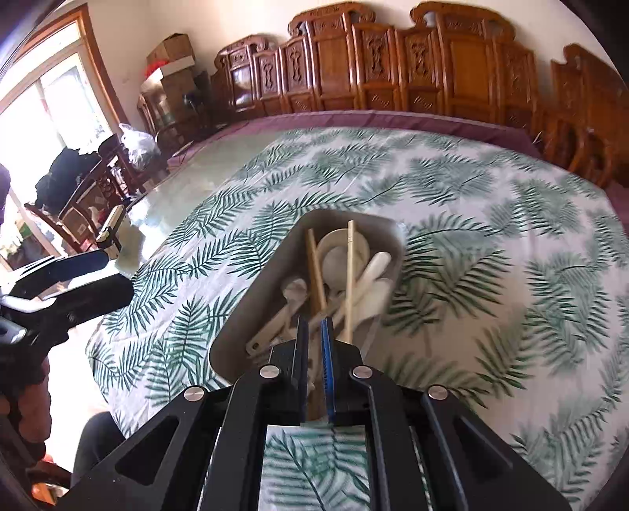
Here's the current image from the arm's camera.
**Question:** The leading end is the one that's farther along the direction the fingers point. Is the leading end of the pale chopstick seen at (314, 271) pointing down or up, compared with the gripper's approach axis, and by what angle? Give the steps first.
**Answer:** Ends: upper (308, 229); lower (320, 314)
Axis, lower to upper (right, down, forward): (-0.12, -0.83, 0.55)
Fingers: (-0.01, -0.22, 0.98)
Result: Up by 44 degrees

